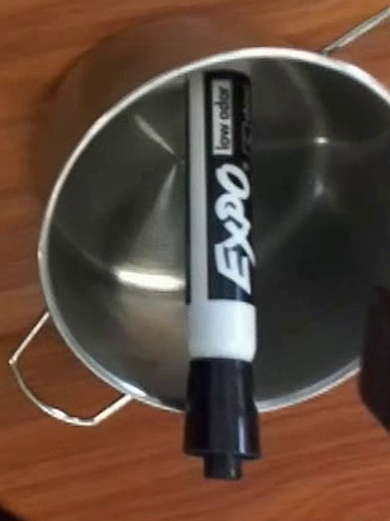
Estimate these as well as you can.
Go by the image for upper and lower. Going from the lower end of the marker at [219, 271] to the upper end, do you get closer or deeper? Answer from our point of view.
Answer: deeper
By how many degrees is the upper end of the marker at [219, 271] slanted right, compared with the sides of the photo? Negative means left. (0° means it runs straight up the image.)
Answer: 0
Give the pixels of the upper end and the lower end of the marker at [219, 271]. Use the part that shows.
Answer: [218, 70] and [221, 477]
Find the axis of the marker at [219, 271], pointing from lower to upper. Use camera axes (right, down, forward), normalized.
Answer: x=0.01, y=-0.93, z=0.37
